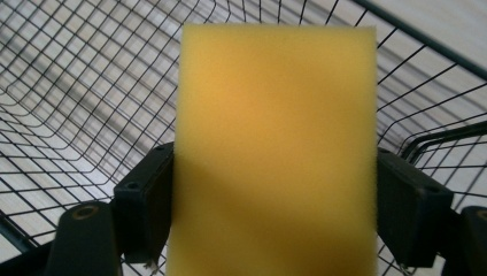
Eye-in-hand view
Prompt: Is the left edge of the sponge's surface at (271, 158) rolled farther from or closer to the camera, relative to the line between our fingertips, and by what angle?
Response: Farther from the camera by 1°.

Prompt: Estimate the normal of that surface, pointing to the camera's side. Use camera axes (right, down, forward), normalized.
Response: [-0.02, -0.05, -1.00]

